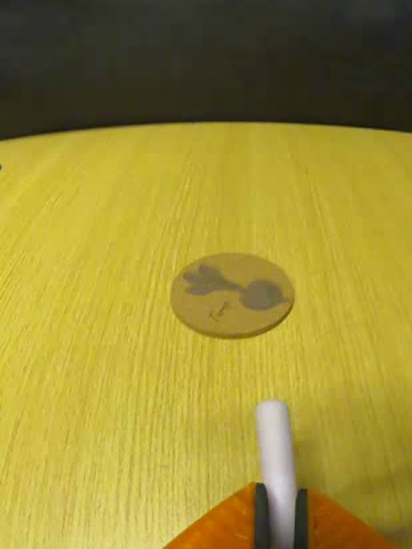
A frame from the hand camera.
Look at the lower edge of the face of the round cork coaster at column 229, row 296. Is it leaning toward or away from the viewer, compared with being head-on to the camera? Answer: toward
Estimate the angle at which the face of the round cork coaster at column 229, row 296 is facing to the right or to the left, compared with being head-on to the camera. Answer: 5° right
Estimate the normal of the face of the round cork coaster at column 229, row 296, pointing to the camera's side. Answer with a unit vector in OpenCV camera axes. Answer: x=0.02, y=-0.76, z=-0.65
